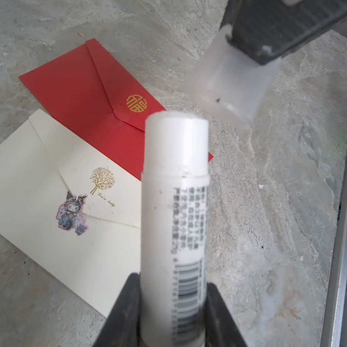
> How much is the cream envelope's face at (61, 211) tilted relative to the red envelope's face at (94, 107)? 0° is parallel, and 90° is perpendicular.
2°
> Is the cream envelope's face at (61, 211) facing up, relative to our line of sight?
yes
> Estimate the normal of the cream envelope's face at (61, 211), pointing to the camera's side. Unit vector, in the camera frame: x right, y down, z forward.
x=0.23, y=-0.33, z=-0.92
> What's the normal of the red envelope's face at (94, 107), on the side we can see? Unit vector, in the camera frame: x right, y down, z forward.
x=0.21, y=-0.35, z=-0.91
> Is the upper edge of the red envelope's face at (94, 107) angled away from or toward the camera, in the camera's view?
away from the camera
